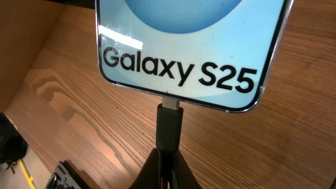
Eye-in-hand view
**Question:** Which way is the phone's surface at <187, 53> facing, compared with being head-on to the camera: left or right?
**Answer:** Left.

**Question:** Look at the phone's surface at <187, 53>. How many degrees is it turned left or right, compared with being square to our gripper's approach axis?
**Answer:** Left by 15°.

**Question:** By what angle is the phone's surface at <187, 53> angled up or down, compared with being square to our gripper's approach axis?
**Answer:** Up by 7°.

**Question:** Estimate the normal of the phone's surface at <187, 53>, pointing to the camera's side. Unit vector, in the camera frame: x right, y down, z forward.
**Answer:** x=-0.26, y=0.29, z=-0.92

